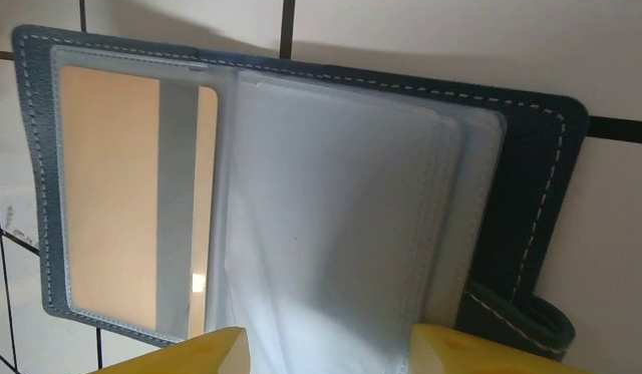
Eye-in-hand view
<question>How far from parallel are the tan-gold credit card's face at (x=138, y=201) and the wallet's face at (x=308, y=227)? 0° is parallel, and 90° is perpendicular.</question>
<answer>7 degrees.</answer>
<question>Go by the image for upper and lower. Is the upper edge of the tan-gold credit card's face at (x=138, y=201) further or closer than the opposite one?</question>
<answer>Closer.</answer>
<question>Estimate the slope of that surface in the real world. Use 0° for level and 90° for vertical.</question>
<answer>13 degrees.</answer>
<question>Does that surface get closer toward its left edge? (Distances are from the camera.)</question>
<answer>Nope.</answer>
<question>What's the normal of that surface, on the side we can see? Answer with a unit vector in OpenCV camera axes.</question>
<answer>(-0.32, 0.21, -0.92)</answer>
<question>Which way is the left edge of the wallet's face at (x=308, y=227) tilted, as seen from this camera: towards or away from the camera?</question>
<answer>Away.</answer>
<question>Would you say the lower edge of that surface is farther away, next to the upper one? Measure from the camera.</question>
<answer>Yep.</answer>
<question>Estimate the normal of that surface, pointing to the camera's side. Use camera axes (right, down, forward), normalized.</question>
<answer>(-0.43, 0.18, -0.89)</answer>
